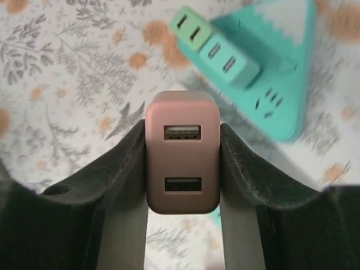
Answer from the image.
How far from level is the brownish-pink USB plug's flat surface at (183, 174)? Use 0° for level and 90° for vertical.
28 degrees
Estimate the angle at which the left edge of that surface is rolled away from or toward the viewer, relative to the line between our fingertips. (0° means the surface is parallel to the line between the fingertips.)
1 degree toward the viewer
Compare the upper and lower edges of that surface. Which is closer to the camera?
The upper edge
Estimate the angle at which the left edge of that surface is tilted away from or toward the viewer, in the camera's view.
0 degrees
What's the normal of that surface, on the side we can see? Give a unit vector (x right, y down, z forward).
[-0.02, 0.20, -0.98]
